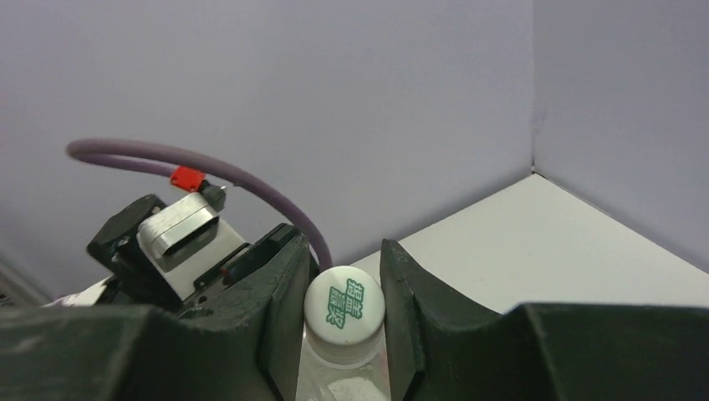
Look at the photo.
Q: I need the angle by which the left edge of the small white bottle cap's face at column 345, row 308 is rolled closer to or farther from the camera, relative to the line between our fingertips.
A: farther by 1 degree
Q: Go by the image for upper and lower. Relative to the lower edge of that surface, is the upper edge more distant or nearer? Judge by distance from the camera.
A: more distant
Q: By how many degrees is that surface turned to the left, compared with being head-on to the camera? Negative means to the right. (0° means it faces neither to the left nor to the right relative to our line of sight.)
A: 1
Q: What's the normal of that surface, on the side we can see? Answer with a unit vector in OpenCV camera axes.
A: x=0.00, y=-0.58, z=-0.82
